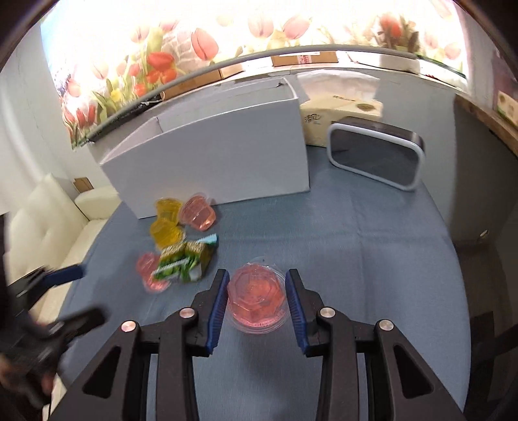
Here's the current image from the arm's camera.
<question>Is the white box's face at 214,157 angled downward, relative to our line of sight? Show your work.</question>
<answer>Normal (right, down, forward): (-0.04, 0.69, -0.72)
Result: Yes</answer>
